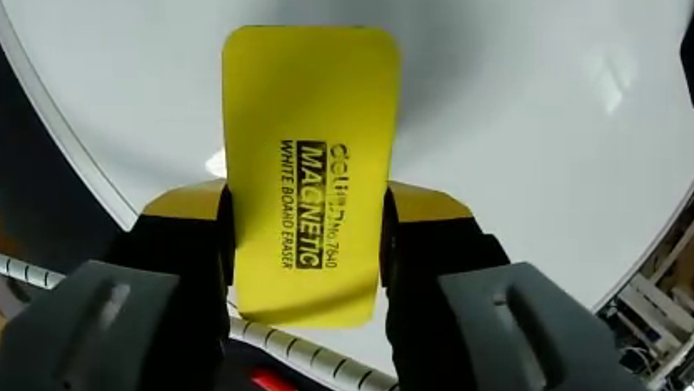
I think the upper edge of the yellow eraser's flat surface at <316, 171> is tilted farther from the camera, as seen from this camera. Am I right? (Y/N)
N
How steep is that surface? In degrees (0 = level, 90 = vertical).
2 degrees.
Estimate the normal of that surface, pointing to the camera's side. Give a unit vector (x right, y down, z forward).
[0.05, 0.47, -0.88]
